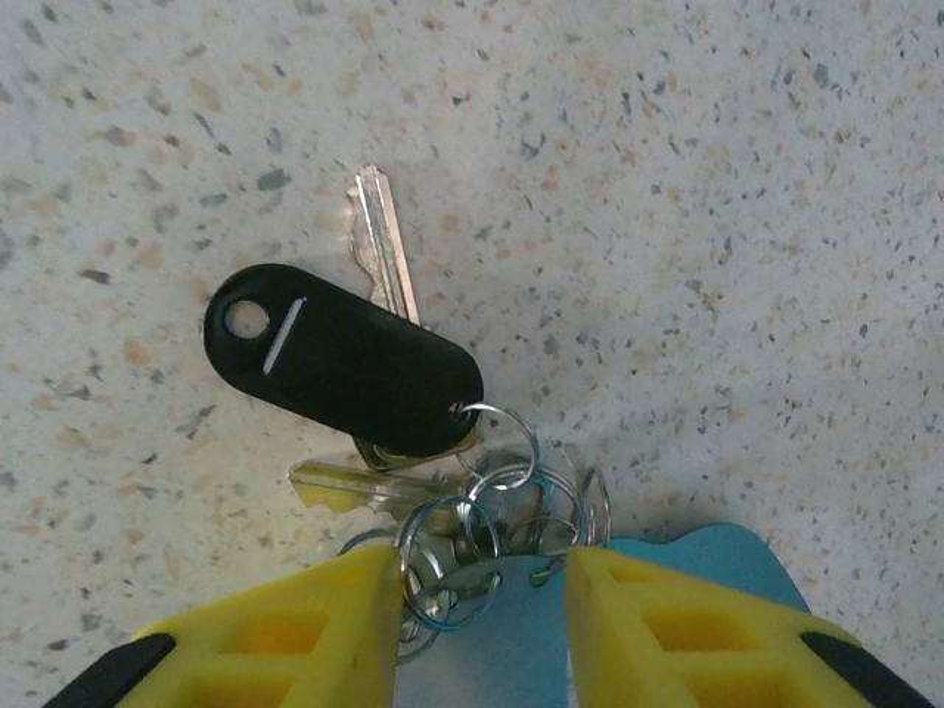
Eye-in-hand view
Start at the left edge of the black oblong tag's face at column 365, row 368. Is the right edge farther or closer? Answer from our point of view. Farther
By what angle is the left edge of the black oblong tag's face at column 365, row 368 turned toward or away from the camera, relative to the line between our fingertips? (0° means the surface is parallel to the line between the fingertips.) Toward the camera by 21 deg
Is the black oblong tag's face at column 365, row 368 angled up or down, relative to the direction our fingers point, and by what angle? Up by 16 deg
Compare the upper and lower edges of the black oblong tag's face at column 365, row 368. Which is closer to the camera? The upper edge
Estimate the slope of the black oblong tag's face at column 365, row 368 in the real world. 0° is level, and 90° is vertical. 2 deg
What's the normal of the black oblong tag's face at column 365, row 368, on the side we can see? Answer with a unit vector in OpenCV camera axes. (0.35, 0.15, -0.92)
